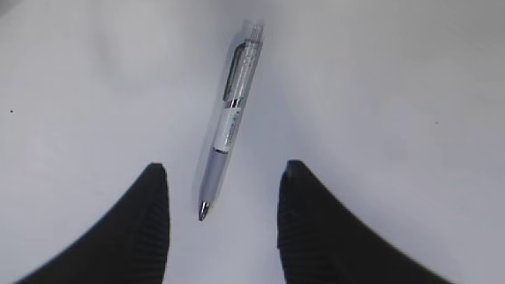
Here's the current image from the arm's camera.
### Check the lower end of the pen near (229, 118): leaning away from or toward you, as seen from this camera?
Away

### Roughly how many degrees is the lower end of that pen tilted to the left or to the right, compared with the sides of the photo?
15 degrees left

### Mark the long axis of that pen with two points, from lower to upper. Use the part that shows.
(201, 220) and (255, 21)

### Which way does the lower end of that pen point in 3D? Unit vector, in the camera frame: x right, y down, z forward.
(-0.27, 0.95, 0.18)

